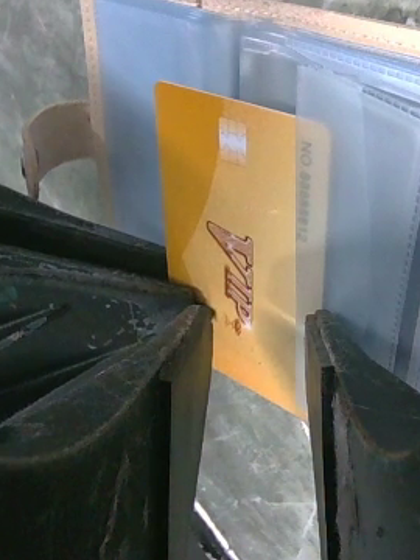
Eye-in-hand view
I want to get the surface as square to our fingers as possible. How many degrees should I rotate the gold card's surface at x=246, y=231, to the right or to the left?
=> turn it to the right by 35°
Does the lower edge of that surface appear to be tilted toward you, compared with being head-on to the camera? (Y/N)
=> N
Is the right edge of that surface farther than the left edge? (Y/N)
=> N
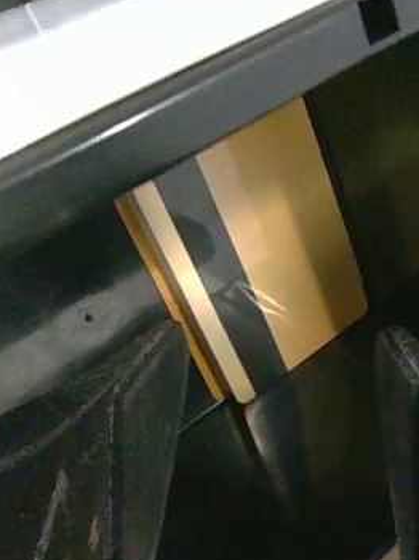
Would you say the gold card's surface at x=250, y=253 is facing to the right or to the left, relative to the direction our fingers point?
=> to the right
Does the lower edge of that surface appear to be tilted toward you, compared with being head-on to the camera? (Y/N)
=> N
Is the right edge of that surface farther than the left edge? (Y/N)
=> Y
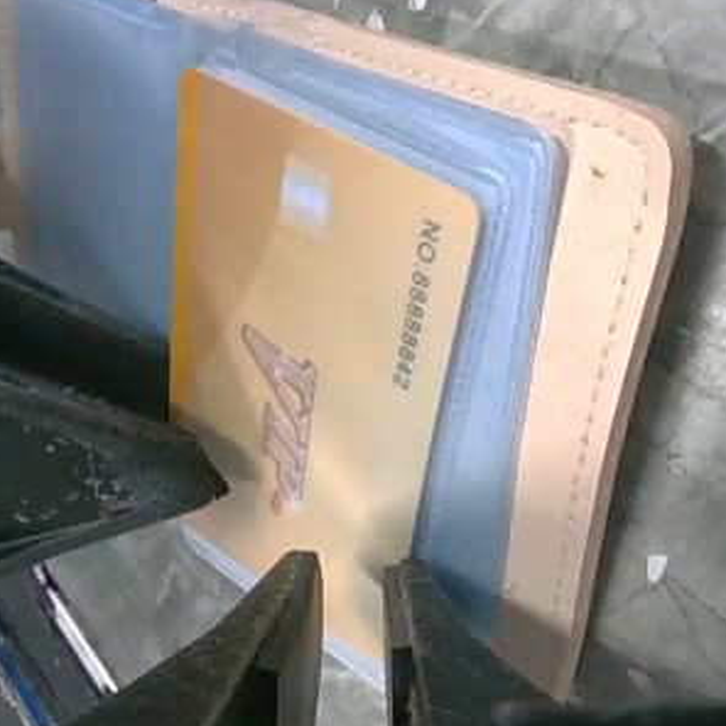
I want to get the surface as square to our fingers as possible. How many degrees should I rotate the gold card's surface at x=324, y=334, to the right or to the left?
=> turn it to the right by 42°
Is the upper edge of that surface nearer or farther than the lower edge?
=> nearer
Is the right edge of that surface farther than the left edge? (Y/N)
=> N
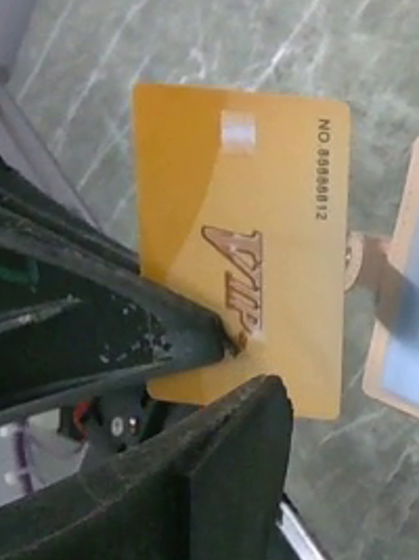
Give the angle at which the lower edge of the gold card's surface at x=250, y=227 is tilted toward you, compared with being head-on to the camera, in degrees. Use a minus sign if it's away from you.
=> -17
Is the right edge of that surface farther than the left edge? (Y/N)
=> N
